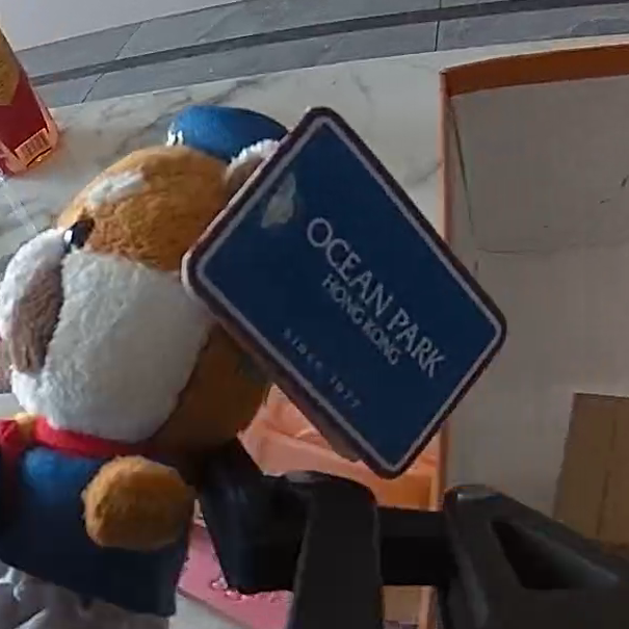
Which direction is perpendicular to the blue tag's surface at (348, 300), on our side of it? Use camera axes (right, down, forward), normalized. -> (0.44, 0.15, -0.89)
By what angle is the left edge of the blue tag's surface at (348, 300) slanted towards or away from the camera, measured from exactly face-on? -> 29 deg towards the camera
